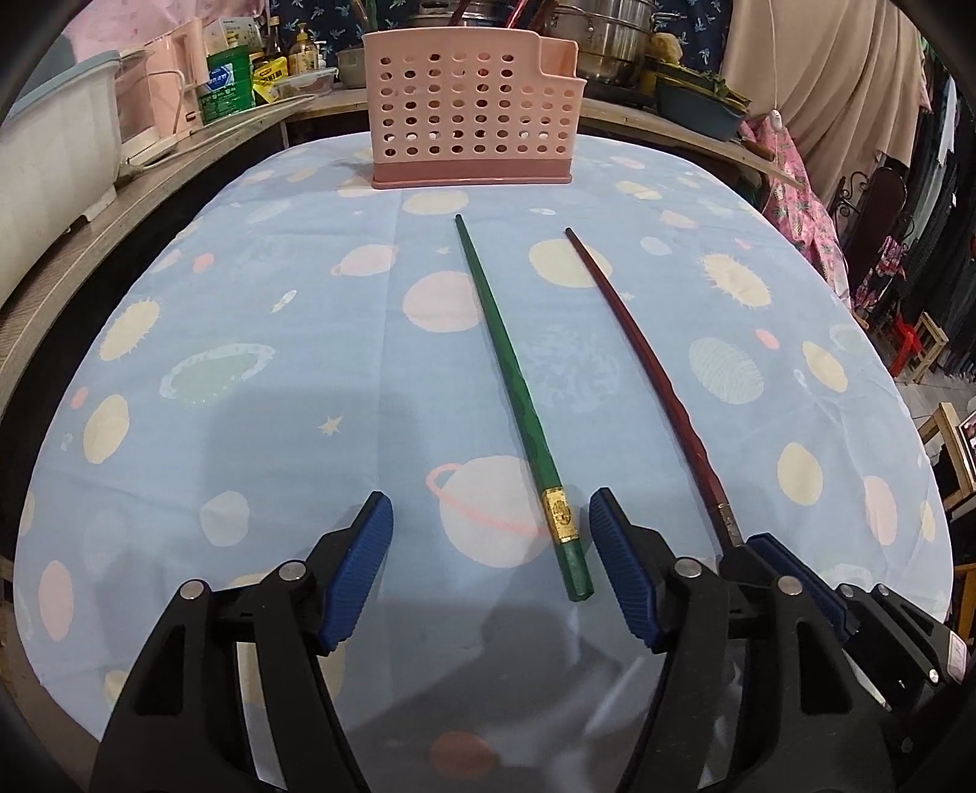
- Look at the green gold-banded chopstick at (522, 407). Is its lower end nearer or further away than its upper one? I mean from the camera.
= nearer
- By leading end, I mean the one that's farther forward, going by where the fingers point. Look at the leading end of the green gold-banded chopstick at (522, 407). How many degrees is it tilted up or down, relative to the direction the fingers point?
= 38° up
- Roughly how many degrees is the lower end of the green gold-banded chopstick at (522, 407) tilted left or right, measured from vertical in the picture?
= 18° right
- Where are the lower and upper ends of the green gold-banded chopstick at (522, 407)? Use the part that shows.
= (583, 601) and (456, 215)
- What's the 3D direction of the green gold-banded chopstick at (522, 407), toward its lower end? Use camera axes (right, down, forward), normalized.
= [0.21, 0.79, -0.58]
